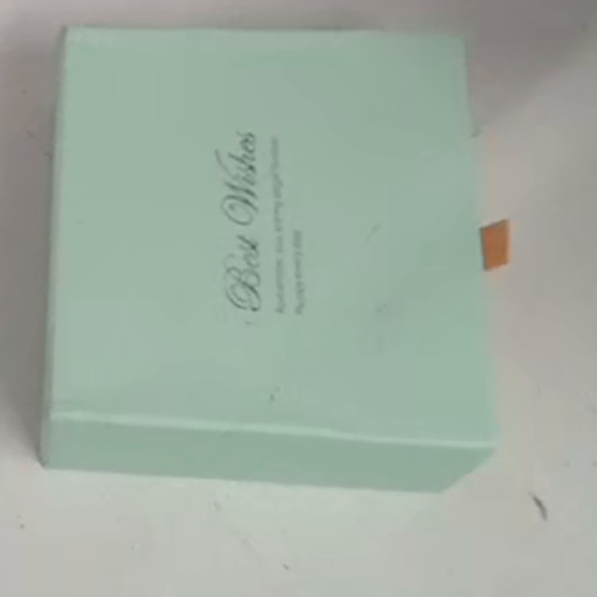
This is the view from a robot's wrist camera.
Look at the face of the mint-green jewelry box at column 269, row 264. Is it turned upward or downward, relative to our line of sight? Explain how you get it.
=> Normal (right, down, forward): (0.24, -0.32, -0.92)
Result: up
